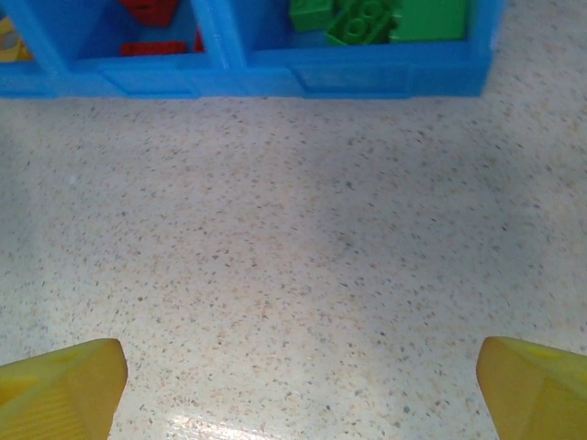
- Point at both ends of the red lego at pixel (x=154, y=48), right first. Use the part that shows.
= (x=186, y=47) and (x=119, y=50)
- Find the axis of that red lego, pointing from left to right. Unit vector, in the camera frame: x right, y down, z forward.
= (0.92, 0.15, -0.37)
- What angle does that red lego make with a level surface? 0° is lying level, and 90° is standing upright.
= 2 degrees.
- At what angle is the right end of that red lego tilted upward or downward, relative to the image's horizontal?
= Upward by 2 degrees.
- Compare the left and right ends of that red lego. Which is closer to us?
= The right end.
